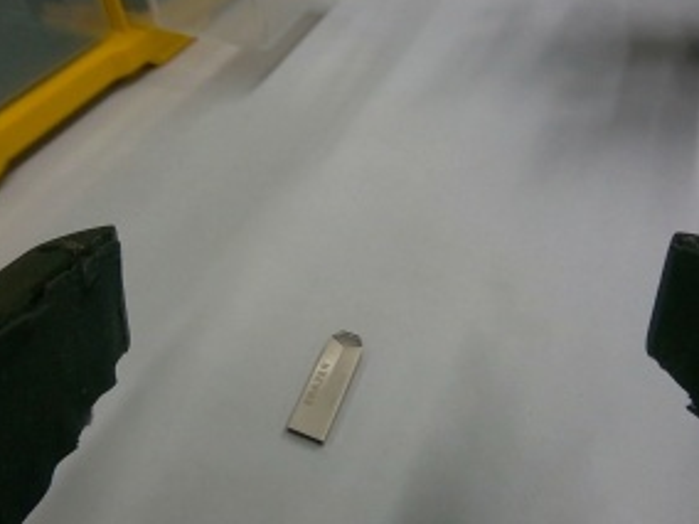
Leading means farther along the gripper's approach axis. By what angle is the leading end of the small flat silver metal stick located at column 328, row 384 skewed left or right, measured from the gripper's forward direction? Right by 25 degrees
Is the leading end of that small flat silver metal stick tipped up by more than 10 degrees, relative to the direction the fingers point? Yes
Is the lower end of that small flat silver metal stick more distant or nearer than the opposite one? Nearer
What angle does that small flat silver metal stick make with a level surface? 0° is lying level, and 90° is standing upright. 3 degrees
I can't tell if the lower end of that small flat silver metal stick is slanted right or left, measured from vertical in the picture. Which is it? Left
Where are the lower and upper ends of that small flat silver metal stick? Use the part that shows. column 302, row 438 and column 353, row 333
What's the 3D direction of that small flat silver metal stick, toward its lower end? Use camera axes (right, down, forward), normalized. x=-0.38, y=0.68, z=-0.63
